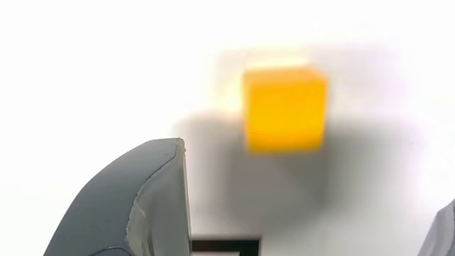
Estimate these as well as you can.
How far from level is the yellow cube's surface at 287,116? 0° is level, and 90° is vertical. 1°.
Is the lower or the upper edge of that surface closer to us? Upper.
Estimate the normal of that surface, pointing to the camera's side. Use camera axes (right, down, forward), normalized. (0.07, 0.31, -0.95)
